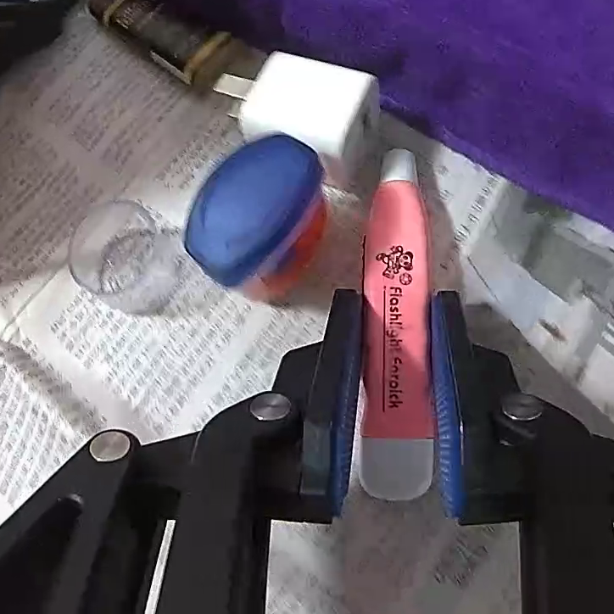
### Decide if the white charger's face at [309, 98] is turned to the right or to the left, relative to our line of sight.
left

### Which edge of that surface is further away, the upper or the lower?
upper

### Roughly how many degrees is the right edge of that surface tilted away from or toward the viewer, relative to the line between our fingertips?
toward by 2°

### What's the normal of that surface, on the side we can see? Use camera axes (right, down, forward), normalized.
(-0.19, -0.22, -0.96)

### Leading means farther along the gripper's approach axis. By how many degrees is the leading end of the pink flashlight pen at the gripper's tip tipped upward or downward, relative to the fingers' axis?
up by 42°

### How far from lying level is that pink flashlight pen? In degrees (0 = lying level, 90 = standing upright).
2°

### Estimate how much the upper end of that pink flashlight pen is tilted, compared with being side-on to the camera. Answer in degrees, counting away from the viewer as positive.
19

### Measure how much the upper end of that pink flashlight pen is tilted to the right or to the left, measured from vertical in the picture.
right by 1°

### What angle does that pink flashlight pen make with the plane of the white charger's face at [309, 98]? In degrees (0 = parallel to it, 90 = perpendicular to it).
6°

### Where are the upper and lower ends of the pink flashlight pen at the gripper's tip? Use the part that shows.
[399, 149] and [395, 501]

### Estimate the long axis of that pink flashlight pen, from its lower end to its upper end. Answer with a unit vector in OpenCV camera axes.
(0.09, -0.95, 0.31)

